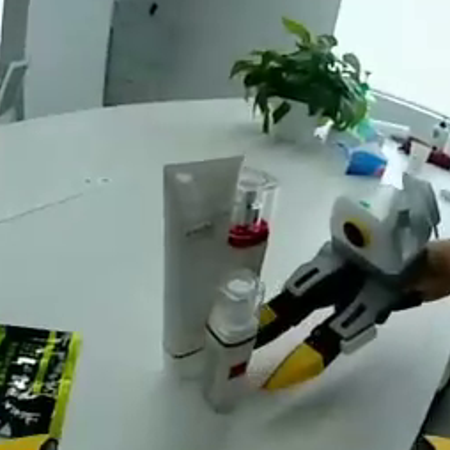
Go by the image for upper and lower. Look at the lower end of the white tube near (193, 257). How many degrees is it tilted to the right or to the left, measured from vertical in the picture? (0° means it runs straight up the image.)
6° left
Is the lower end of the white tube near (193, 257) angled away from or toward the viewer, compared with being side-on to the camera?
Away
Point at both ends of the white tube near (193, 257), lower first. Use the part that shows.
(183, 363) and (205, 151)
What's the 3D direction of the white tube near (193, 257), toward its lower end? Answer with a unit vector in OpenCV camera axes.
x=-0.14, y=0.89, z=0.43
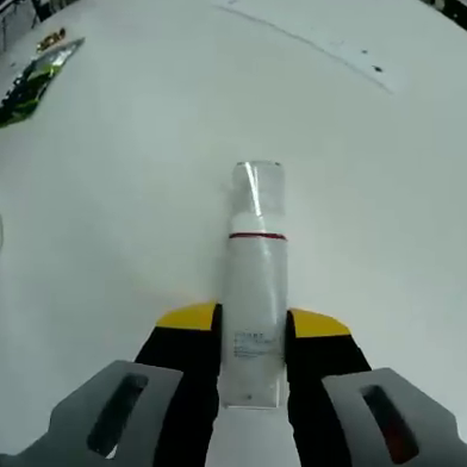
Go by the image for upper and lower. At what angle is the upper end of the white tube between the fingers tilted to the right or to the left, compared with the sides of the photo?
1° right
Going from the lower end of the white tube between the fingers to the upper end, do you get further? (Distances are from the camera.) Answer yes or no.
Yes
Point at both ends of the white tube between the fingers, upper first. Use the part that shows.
(257, 162) and (251, 407)
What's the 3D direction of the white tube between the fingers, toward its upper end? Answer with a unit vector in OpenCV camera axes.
x=0.06, y=-0.94, z=0.32
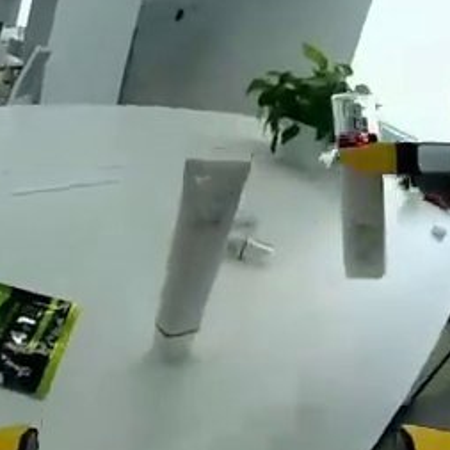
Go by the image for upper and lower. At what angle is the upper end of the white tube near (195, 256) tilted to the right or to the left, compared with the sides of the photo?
14° right
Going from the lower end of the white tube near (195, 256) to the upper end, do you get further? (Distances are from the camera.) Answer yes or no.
No
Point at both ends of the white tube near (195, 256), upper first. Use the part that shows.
(221, 155) and (170, 358)
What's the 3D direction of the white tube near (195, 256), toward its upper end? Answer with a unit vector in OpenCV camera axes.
x=0.25, y=-0.88, z=-0.40
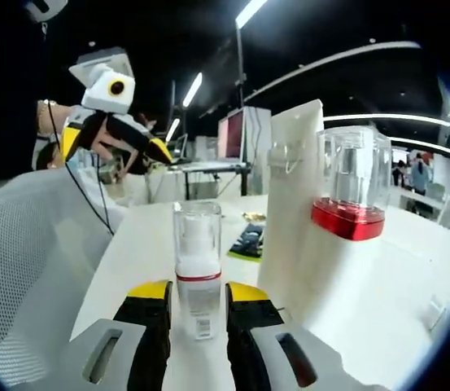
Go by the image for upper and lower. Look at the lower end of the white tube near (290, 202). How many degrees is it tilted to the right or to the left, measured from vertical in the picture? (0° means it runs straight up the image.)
7° left
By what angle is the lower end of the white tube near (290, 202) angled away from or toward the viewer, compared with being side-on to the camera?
11° away
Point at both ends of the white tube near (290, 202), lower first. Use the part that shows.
(267, 305) and (291, 97)
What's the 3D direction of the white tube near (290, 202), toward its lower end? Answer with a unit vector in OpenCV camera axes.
x=-0.06, y=0.99, z=0.13
